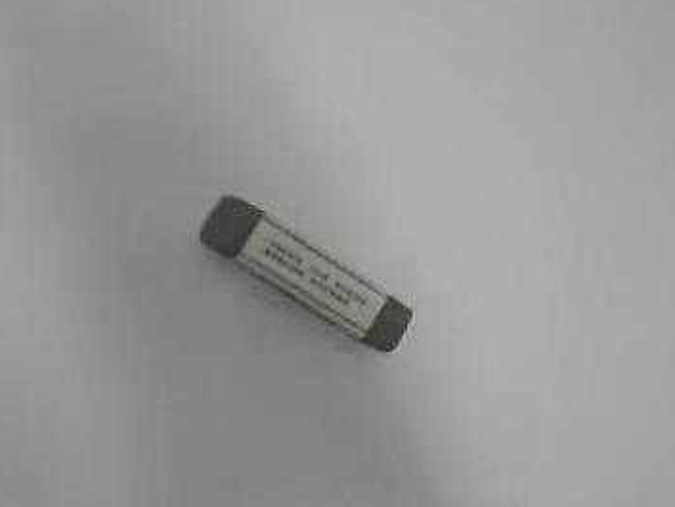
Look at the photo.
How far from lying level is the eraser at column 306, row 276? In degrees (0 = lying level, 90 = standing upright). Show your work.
Ends: left column 209, row 216; right column 402, row 335
Axis, right to left (right, down, forward): x=-0.82, y=-0.52, z=-0.23
Up: x=0.33, y=-0.02, z=-0.94
Result: 2 degrees.
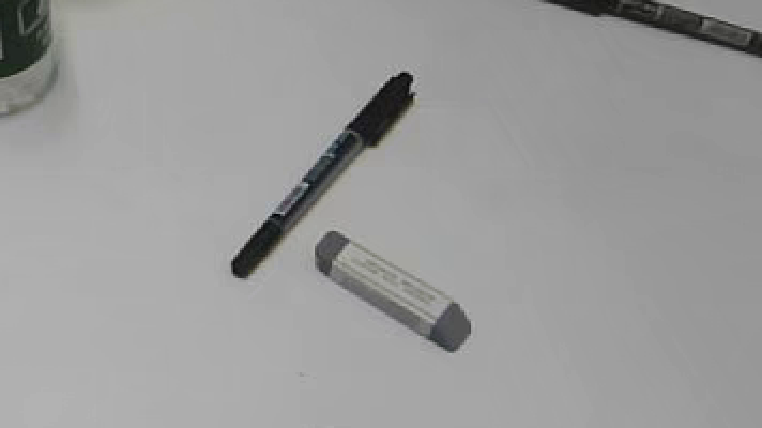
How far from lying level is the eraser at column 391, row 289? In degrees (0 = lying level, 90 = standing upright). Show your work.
Ends: right column 467, row 335; left column 318, row 244
Axis, left to right (right, down, forward): x=0.83, y=0.50, z=-0.24
Up: x=0.19, y=-0.64, z=-0.74
Result: 1 degree.
